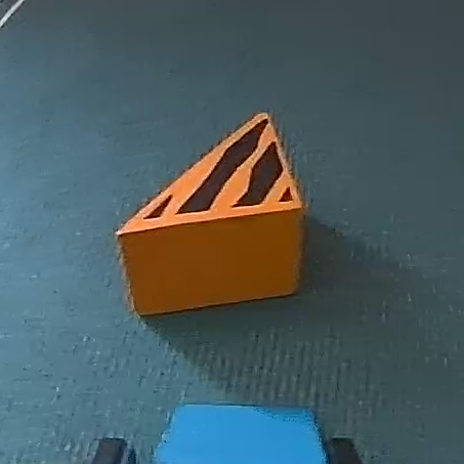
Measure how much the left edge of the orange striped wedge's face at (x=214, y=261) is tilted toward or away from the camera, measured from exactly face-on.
Toward by 14 degrees

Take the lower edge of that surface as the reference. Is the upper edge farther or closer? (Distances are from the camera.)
Closer

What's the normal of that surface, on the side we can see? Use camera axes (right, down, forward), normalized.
[0.19, 0.65, -0.73]

